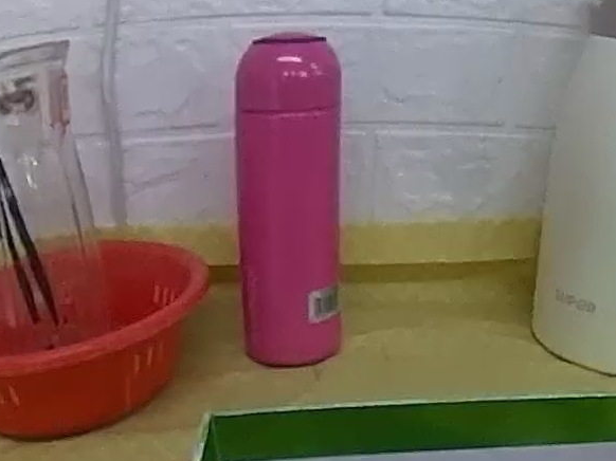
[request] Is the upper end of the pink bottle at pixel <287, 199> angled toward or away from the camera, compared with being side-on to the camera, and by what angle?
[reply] 13 deg toward.
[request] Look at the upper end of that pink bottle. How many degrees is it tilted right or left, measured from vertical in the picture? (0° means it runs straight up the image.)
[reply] 1 deg left.
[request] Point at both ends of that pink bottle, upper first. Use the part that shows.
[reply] <288, 33> and <295, 365>
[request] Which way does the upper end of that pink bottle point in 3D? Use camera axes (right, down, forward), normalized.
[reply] [-0.04, -0.97, -0.25]
